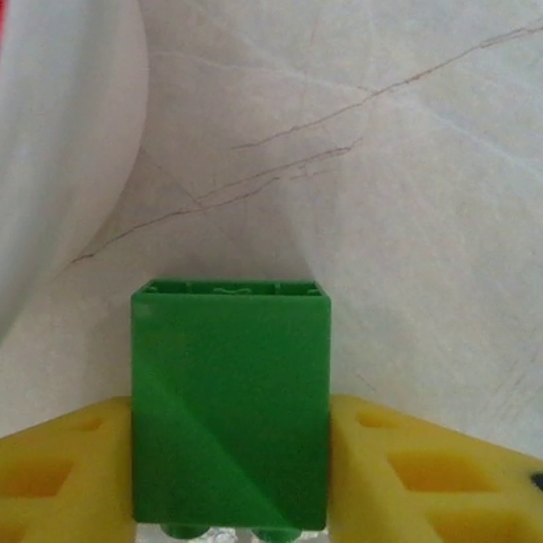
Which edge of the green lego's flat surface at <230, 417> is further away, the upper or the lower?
The lower edge
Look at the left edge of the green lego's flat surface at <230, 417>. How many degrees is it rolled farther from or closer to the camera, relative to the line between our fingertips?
Farther from the camera by 2 deg
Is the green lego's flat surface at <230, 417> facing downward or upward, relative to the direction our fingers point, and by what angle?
Upward by 26 deg
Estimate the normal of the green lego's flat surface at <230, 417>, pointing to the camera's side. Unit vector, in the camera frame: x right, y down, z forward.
(0.05, 0.09, -0.99)
